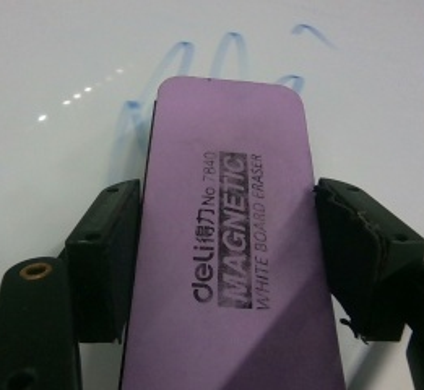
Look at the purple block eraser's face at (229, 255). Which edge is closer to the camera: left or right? left
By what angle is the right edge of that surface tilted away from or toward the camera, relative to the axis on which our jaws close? 4 degrees away
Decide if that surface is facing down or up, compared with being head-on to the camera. up
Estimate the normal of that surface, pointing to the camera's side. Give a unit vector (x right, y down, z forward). [0.11, -0.47, -0.88]
